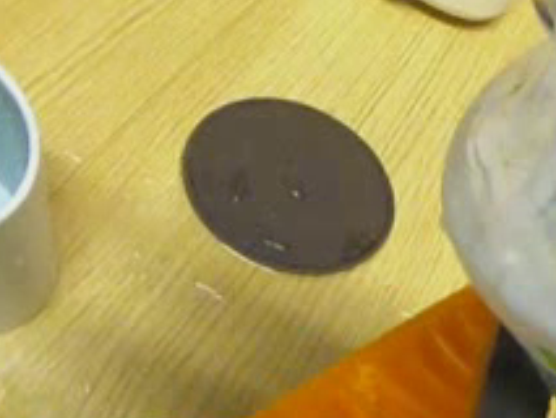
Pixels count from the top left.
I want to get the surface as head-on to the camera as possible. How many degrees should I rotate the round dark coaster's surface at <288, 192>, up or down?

turn it down by 28 degrees

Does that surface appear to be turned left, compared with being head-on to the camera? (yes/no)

no

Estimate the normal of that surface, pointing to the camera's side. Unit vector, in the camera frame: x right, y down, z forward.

[0.15, -0.44, -0.89]

